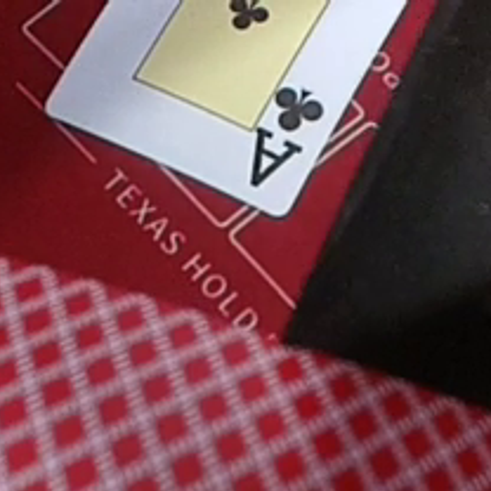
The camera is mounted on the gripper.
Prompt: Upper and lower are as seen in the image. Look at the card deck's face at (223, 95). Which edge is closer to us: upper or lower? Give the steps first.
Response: Normal (right, down, forward): [0.08, -0.19, -0.98]
Result: lower

